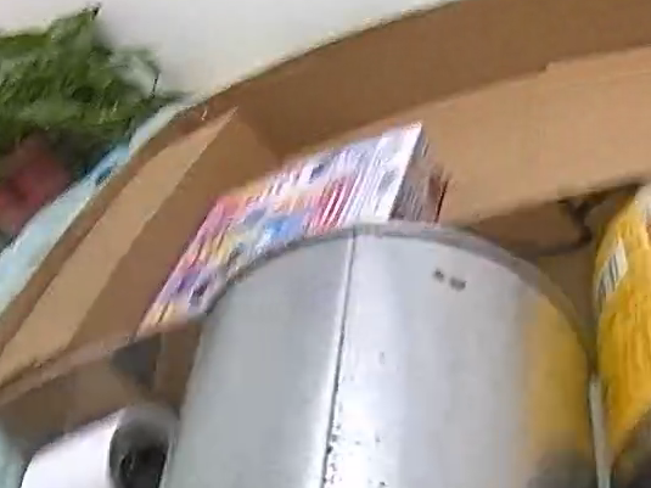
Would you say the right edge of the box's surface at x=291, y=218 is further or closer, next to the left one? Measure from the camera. closer
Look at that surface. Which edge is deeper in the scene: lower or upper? upper
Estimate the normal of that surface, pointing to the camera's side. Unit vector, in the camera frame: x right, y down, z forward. [-0.47, -0.79, -0.40]
